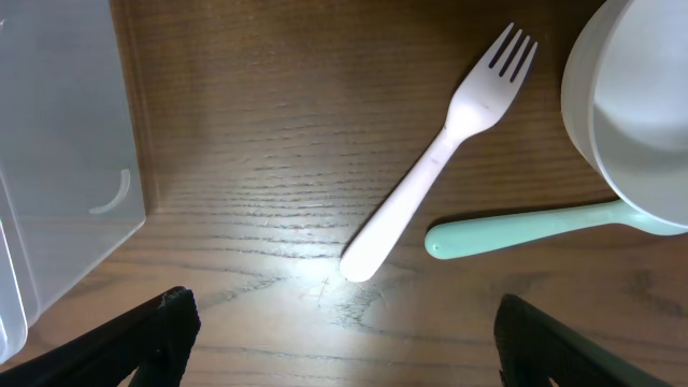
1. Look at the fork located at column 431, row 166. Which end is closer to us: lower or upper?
Upper
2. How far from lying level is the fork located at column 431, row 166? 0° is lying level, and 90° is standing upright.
3°
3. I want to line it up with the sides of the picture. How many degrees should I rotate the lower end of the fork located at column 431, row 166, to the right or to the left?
Turn it right by 37°
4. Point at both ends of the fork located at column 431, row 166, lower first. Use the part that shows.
column 345, row 277 and column 531, row 34
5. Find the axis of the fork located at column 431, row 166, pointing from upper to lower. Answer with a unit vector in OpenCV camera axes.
(-0.52, 0.77, 0.37)
